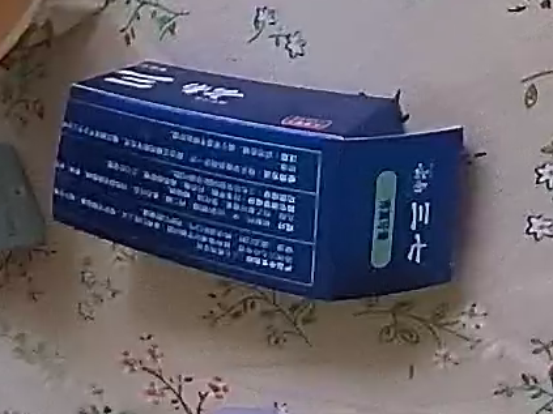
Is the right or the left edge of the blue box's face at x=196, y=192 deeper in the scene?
Left
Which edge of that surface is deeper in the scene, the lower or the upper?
Lower
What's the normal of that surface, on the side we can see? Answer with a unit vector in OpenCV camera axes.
(-0.51, 0.25, -0.83)
